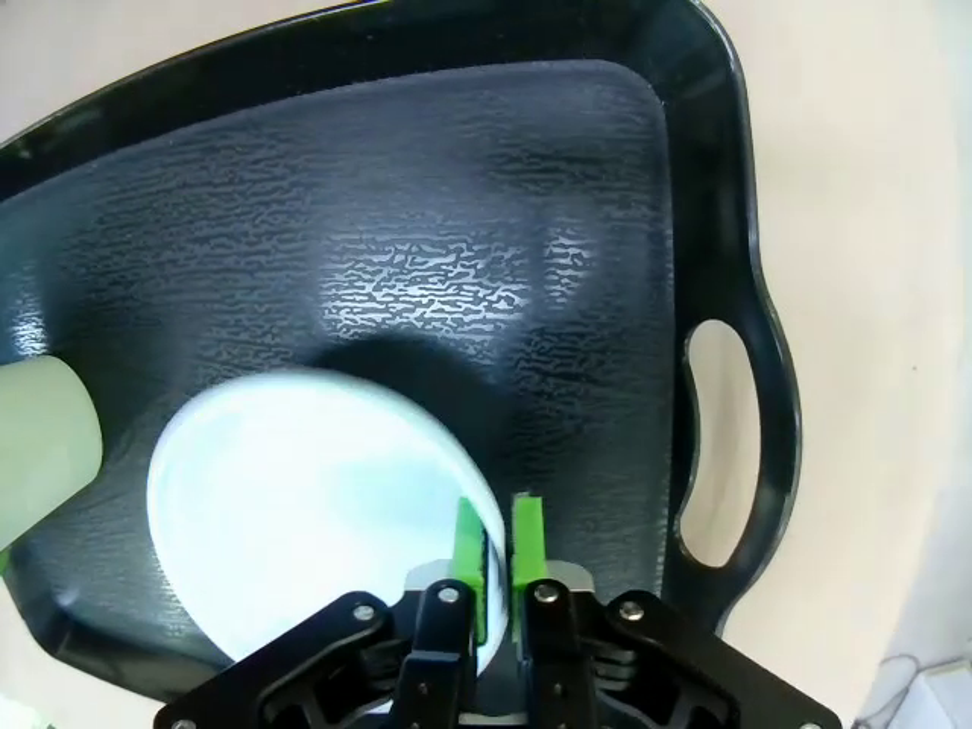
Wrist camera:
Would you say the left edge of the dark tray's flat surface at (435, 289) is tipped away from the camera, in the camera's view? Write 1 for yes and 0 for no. 1
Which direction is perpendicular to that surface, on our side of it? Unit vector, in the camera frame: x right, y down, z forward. x=-0.13, y=0.24, z=-0.96
